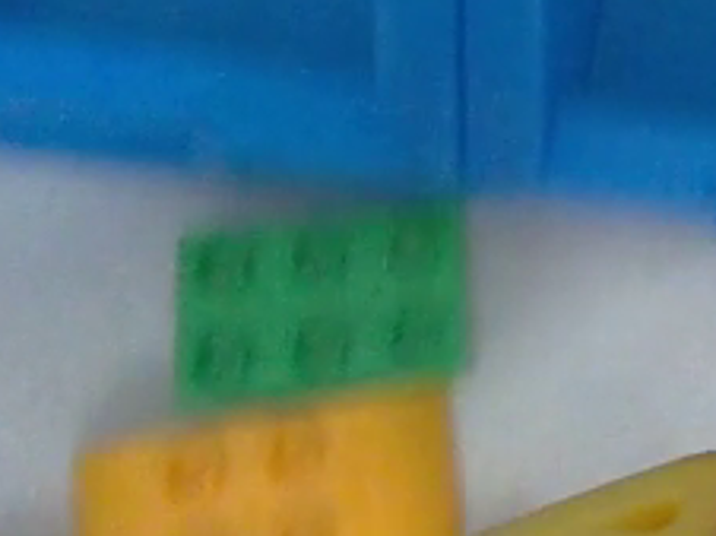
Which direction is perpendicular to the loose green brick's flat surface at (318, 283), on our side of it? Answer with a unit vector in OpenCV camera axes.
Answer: (-0.17, -0.03, -0.98)
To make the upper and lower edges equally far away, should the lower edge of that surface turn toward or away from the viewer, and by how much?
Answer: Turn it 1 degree away from the viewer.
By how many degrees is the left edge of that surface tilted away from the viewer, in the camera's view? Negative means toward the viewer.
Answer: 11
